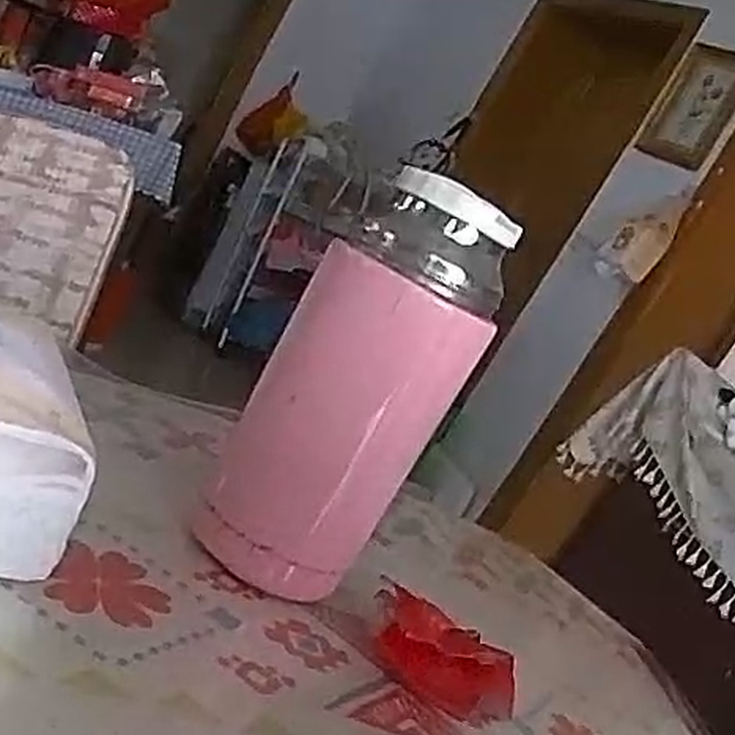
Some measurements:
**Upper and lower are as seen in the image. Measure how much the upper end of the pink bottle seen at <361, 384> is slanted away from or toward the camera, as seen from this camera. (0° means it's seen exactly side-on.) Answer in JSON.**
{"direction": "toward", "degrees": 9}

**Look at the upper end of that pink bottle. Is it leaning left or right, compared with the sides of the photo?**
right

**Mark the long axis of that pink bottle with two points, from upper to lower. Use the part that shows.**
<472, 191> and <248, 581>

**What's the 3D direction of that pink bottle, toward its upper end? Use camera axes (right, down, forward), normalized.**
(0.49, -0.86, -0.12)

